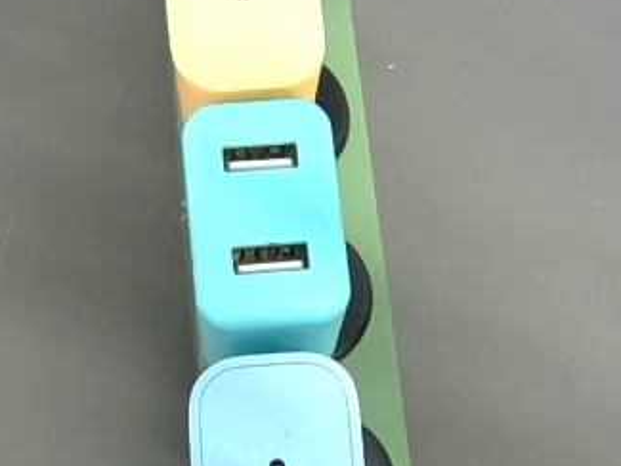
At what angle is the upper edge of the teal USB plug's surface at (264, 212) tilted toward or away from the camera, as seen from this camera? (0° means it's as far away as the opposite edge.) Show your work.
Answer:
Normal (right, down, forward): [0.11, -0.36, -0.93]
Result: 23° away
